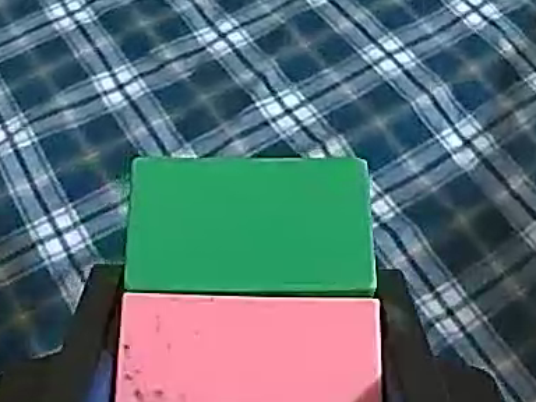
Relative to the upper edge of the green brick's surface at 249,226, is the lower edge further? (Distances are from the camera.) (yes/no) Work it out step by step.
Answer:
Normal (right, down, forward): x=0.03, y=-0.46, z=-0.89
Result: no
